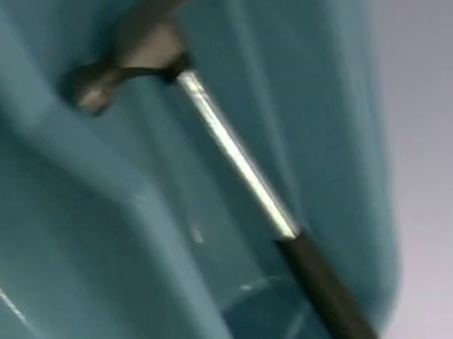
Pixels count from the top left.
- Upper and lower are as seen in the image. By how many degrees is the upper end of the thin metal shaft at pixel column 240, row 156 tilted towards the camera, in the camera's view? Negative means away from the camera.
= 17
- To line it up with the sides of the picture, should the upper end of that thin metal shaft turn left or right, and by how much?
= turn it right by 34 deg
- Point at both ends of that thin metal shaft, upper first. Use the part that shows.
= column 182, row 71 and column 295, row 238
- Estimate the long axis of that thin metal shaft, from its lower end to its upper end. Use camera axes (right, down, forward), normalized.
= (-0.56, -0.77, -0.29)
